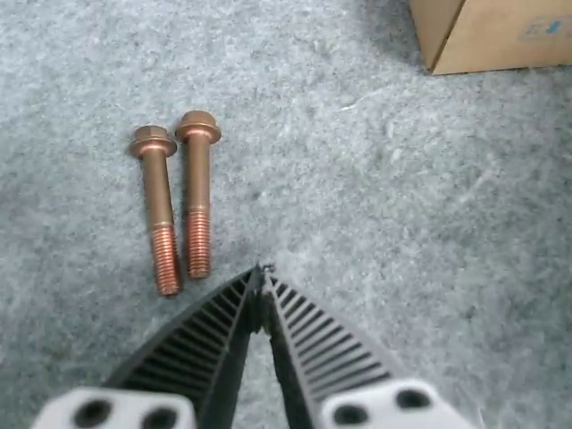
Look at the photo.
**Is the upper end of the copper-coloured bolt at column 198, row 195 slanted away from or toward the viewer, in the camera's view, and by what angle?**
21 degrees away from the viewer

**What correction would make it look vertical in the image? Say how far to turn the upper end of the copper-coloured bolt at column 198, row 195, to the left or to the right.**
0 degrees

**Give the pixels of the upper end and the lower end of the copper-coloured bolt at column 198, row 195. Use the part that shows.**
column 198, row 111 and column 199, row 278

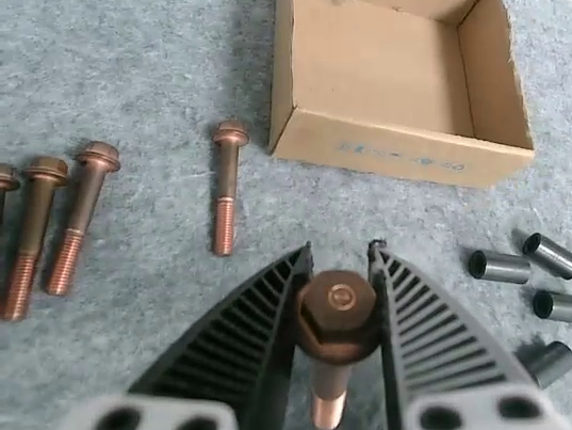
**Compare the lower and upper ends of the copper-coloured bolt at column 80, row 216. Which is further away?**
the upper end

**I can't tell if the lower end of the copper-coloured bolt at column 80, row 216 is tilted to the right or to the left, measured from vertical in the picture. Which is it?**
to the left

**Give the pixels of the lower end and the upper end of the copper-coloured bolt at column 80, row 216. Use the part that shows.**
column 55, row 294 and column 104, row 142

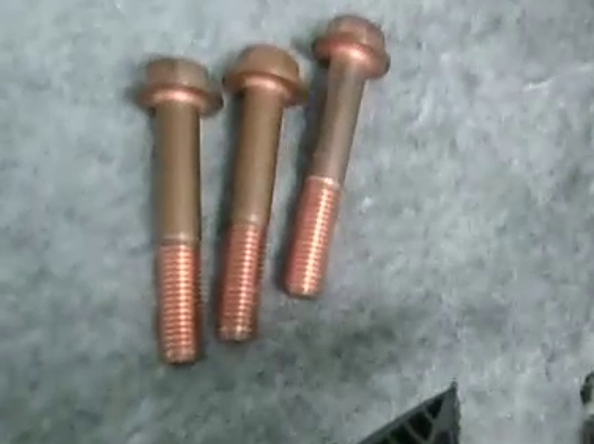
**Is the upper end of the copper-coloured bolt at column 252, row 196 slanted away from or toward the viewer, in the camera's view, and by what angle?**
20 degrees away from the viewer

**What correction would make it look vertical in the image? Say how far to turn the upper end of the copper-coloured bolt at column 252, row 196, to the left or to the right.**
turn it 8 degrees to the left

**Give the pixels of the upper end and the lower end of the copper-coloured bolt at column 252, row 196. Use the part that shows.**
column 272, row 46 and column 232, row 341

